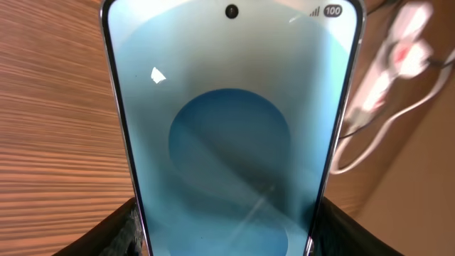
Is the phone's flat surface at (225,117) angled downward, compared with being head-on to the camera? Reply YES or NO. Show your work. Normal (right, down, forward): x=0.01, y=0.37, z=-0.93
Result: YES
